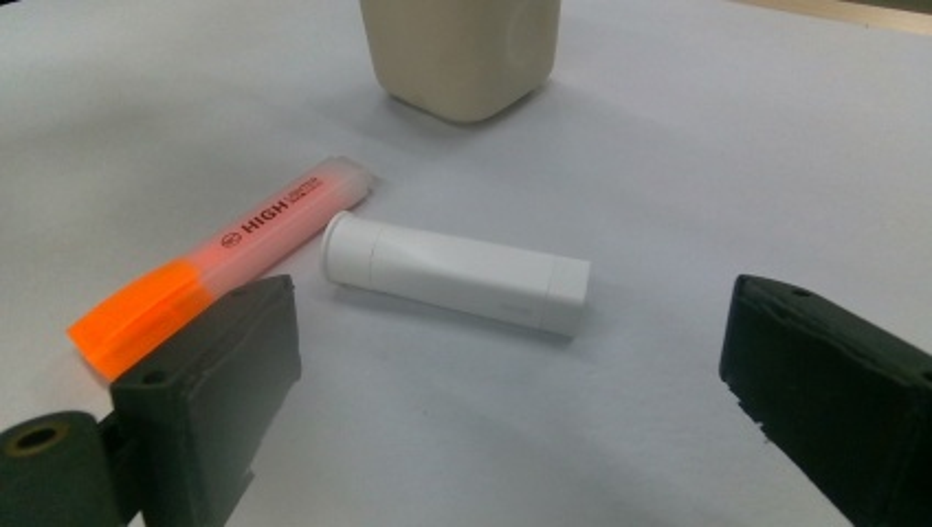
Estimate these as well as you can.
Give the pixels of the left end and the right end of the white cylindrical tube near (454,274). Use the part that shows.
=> (322,244) and (584,303)
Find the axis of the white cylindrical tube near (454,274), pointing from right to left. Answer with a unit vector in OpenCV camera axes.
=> x=-0.96, y=-0.21, z=0.17
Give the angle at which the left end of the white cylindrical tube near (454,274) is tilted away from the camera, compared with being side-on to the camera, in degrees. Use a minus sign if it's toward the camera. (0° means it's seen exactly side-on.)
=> 12
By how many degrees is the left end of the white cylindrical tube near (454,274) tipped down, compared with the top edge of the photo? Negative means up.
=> -13
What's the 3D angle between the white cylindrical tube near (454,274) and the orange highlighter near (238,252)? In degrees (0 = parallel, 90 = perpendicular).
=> 67°
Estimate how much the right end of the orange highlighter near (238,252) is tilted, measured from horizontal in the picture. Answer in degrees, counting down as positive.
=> -34
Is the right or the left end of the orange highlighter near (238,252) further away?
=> Right
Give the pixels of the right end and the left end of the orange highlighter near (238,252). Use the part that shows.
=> (365,167) and (80,357)
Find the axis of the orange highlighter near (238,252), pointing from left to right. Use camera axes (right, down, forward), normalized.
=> x=0.63, y=-0.59, z=0.51
